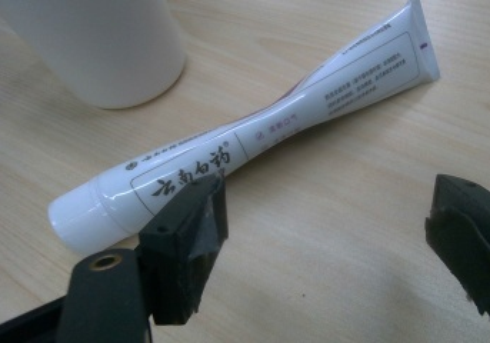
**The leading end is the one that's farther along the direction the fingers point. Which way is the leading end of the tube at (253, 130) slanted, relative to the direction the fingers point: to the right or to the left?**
right

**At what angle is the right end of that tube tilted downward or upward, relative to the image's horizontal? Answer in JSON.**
{"direction": "up", "degrees": 27}

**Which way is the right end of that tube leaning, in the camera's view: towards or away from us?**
away

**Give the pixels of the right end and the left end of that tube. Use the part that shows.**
(434, 38) and (56, 232)

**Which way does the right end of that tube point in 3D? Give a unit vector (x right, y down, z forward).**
(0.87, -0.48, 0.10)

